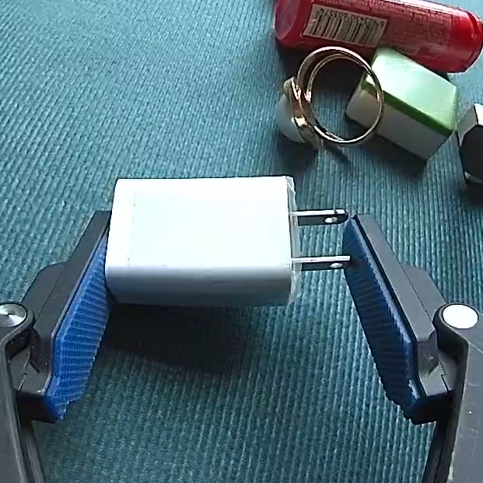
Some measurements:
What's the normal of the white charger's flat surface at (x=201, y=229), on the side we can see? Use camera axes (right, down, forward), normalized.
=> [0.00, -0.40, -0.92]
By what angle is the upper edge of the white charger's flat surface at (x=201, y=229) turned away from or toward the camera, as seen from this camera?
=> away by 25 degrees
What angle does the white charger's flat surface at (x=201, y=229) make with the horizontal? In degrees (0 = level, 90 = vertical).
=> 14 degrees
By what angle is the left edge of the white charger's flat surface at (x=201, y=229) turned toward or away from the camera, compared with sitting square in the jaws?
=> away by 2 degrees
